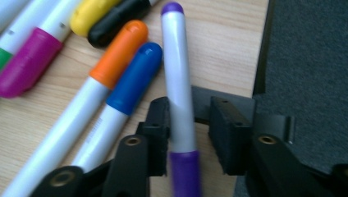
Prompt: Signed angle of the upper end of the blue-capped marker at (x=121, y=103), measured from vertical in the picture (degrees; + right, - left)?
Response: 30

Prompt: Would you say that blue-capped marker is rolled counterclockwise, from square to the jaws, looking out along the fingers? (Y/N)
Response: N

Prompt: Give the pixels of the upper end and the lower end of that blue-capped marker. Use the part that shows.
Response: (x=155, y=43) and (x=82, y=171)

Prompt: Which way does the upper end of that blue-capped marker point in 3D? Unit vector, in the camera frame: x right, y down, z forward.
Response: (0.46, -0.88, 0.15)

